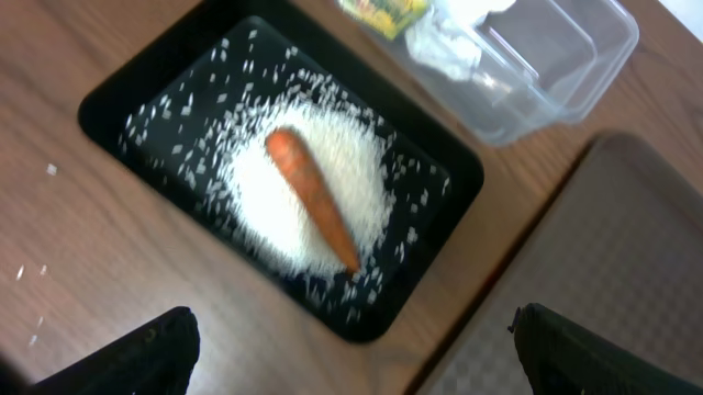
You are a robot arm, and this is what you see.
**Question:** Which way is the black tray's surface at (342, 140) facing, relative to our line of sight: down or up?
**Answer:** up

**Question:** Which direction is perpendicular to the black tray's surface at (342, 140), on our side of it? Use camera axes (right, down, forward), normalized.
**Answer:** [0.20, -0.20, -0.96]

